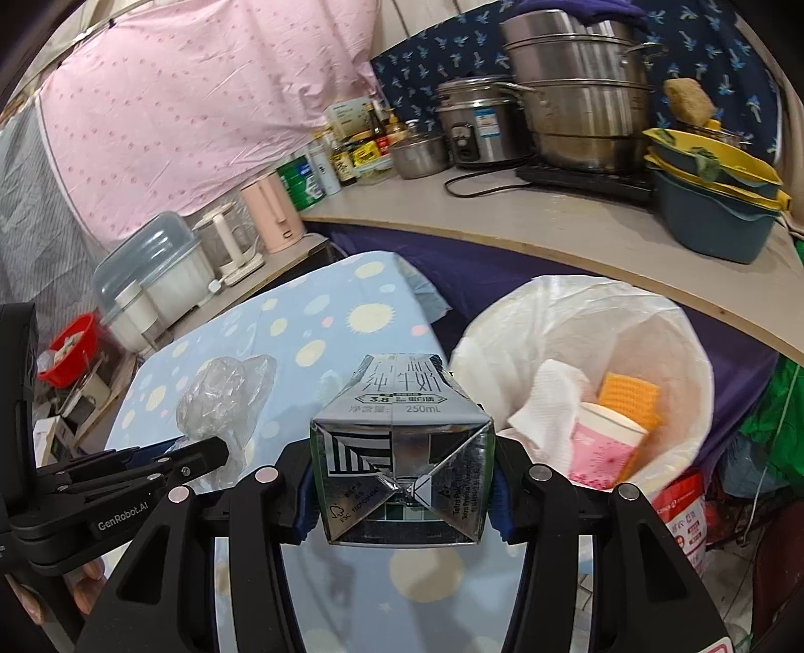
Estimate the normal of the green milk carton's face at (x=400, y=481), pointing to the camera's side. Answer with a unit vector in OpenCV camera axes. [0.00, 0.01, -1.00]
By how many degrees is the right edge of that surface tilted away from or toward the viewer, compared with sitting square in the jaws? 0 degrees
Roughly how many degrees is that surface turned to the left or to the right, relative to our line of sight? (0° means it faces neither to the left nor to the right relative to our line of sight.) 0 degrees
